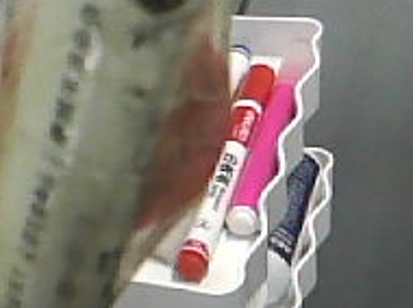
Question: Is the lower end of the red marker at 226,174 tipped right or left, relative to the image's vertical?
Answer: Left

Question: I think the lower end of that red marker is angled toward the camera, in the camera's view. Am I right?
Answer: Yes

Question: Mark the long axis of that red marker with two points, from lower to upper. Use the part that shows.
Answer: 188,280 and 265,65

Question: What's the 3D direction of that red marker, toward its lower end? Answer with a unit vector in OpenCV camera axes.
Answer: [-0.24, 0.64, -0.73]

